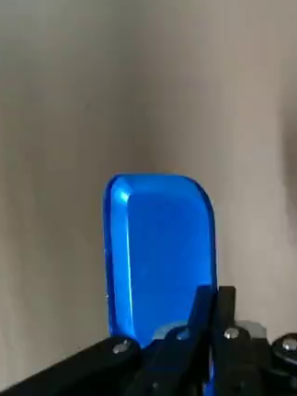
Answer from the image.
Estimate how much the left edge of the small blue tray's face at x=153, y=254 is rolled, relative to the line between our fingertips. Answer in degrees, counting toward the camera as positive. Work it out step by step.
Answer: Normal (right, down, forward): x=-0.35, y=0.10, z=-0.93
Line between the fingertips: x=0.97, y=0.00, z=-0.25
Result: -6
